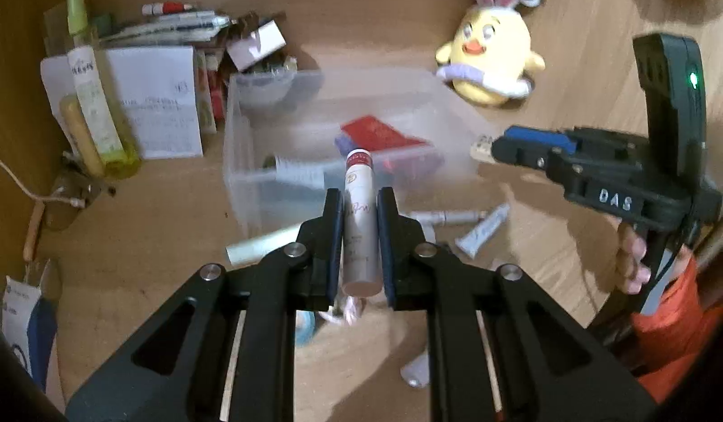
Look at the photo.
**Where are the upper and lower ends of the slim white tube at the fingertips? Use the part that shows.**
column 359, row 149 and column 362, row 297

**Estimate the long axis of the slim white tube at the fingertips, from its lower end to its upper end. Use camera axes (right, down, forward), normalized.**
x=-0.02, y=-0.70, z=0.72

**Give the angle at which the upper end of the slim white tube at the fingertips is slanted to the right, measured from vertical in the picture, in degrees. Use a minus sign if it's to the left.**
-1

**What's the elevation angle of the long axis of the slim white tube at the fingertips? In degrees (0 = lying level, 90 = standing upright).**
9 degrees.

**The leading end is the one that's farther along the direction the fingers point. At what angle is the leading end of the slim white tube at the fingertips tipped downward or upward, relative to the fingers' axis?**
12 degrees upward.

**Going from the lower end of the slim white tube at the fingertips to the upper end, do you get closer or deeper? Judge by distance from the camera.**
Deeper.

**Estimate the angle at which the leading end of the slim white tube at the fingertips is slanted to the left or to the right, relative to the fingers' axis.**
0 degrees.

